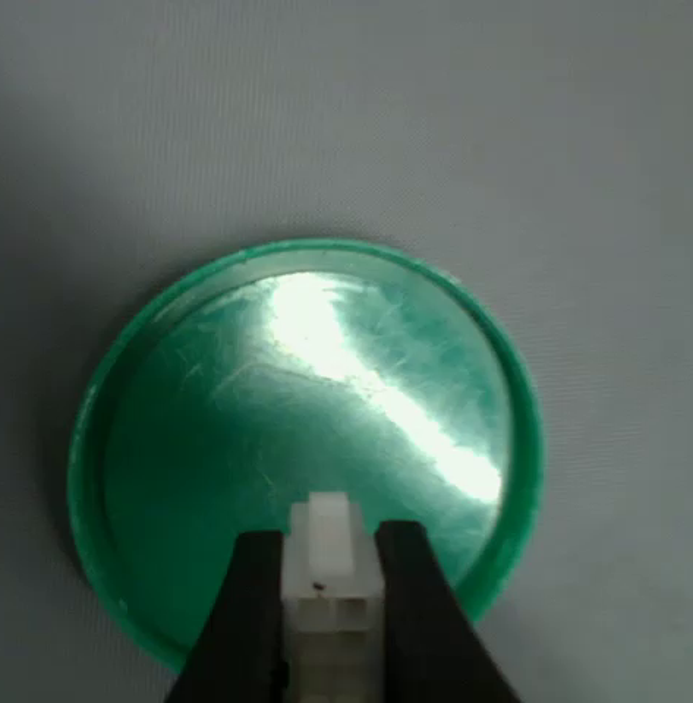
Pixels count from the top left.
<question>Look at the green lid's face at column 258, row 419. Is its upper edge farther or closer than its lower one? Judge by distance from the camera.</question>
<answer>Closer.</answer>
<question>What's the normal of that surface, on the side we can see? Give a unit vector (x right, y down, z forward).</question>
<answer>(0.19, 0.21, -0.96)</answer>
